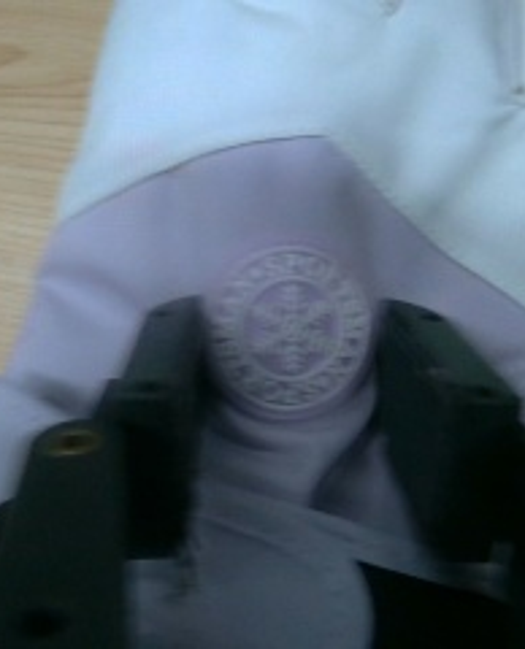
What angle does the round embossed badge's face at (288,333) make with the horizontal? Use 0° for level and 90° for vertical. 23 degrees
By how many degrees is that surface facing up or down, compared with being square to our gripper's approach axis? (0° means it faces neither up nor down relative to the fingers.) Up by 19 degrees
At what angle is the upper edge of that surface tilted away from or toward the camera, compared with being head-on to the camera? Away by 1 degree
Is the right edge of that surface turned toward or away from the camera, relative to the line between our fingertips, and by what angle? Toward by 1 degree
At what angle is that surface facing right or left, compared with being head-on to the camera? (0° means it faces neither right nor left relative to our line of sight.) Right by 5 degrees
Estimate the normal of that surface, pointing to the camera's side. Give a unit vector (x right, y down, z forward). x=0.04, y=-0.03, z=-1.00
